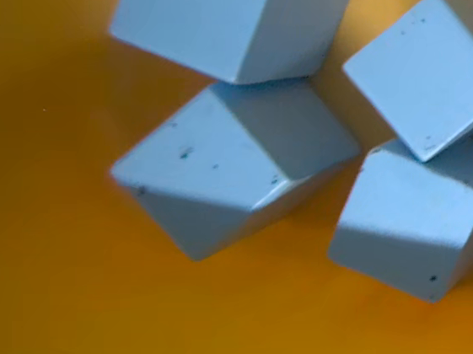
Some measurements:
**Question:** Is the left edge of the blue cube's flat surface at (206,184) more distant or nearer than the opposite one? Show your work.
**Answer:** Normal (right, down, forward): (-0.55, 0.15, -0.82)
Result: more distant

